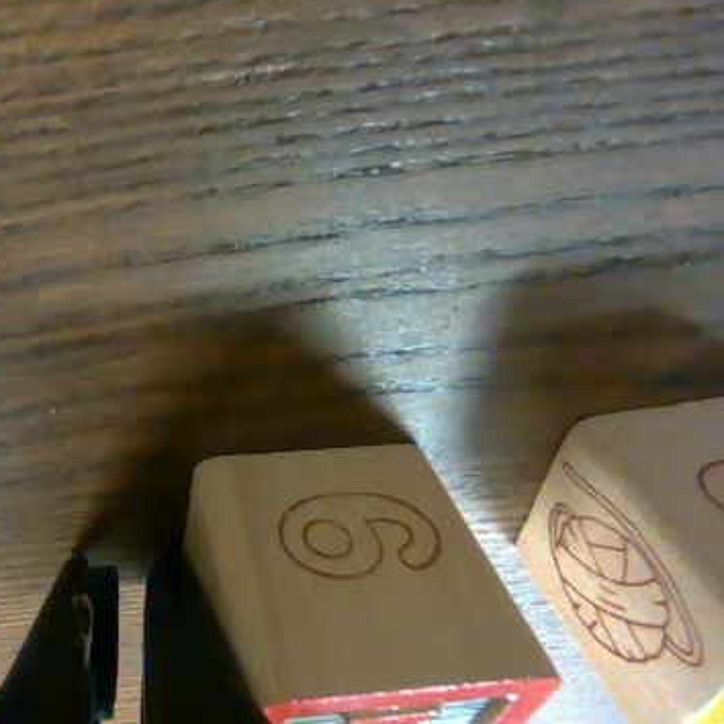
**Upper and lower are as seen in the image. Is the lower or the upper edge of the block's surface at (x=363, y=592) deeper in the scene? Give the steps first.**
Normal (right, down, forward): [0.19, -0.75, -0.63]
Result: the upper edge

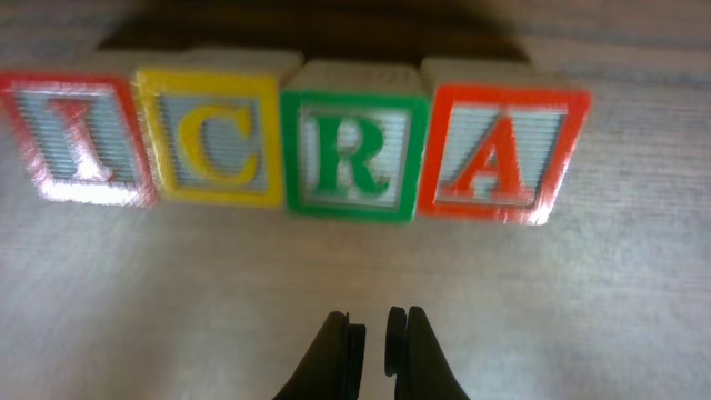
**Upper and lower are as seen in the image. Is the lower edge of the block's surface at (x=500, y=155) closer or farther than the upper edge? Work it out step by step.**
Normal (right, down, forward): [-0.06, 0.51, -0.86]
Result: farther

